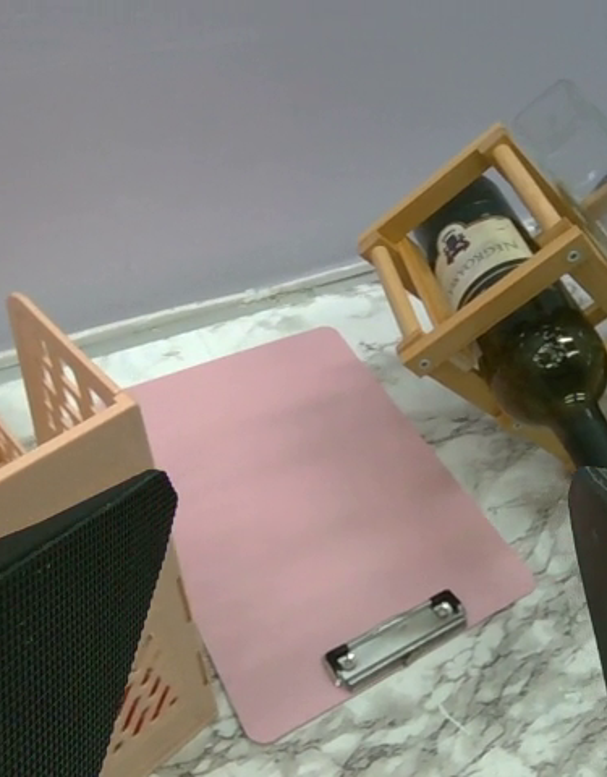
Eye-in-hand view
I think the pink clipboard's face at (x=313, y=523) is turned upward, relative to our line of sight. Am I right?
Yes.

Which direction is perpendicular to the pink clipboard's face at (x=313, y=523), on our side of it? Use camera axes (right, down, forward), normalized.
x=0.00, y=-0.70, z=-0.72

